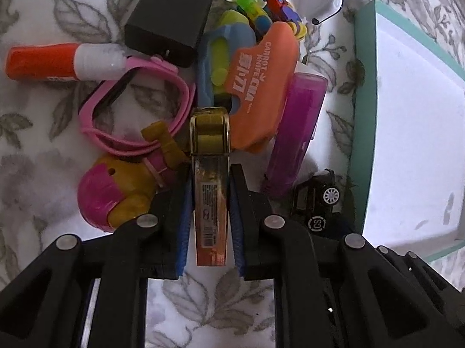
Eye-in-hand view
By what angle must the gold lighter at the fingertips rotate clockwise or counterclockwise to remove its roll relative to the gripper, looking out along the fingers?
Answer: turn it CW by 1 degree
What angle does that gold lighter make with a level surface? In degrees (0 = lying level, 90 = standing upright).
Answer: 21 degrees
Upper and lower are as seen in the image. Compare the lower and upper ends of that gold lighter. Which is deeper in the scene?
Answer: lower
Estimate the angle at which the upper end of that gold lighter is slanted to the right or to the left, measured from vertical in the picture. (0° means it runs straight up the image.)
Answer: 0 degrees
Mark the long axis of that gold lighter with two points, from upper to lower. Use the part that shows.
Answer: <210, 107> and <210, 266>
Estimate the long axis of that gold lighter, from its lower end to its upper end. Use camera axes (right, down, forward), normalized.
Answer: (0.02, -0.90, -0.44)
